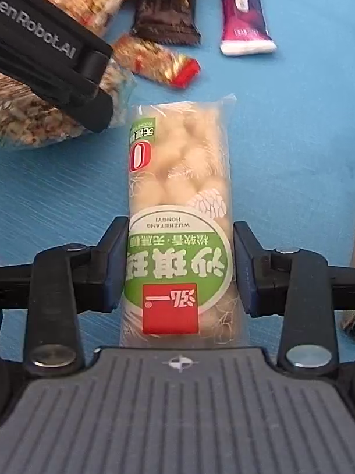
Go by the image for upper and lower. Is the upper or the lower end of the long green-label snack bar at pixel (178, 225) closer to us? lower
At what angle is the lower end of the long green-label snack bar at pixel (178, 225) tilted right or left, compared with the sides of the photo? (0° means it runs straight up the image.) 1 degree right
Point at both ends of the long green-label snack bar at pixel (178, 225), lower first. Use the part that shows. (181, 348) and (176, 102)
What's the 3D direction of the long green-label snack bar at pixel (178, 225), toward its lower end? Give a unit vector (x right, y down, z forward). [0.02, 0.88, -0.48]
